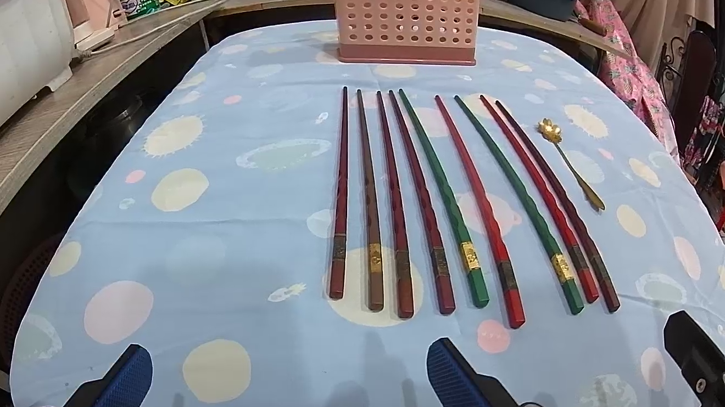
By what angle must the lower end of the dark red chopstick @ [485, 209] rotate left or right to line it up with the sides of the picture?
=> turn it 20 deg left
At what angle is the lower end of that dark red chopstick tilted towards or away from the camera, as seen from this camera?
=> 47 deg towards
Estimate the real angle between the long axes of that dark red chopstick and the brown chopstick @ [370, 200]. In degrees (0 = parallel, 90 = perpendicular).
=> 0 deg
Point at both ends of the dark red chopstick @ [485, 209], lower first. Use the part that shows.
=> [518, 327] and [435, 96]
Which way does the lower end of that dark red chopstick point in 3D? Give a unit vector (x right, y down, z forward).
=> x=0.03, y=0.70, z=-0.72
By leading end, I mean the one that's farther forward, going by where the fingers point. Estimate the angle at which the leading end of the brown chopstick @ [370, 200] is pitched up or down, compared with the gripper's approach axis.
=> 36 deg up
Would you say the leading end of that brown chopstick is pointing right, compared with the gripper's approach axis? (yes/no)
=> yes
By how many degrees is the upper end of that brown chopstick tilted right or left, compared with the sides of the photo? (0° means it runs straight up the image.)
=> 5 deg left
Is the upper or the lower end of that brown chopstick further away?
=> upper
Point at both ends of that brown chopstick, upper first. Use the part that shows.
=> [358, 90] and [376, 311]
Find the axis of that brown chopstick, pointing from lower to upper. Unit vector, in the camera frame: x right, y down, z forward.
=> x=-0.03, y=-0.70, z=0.72
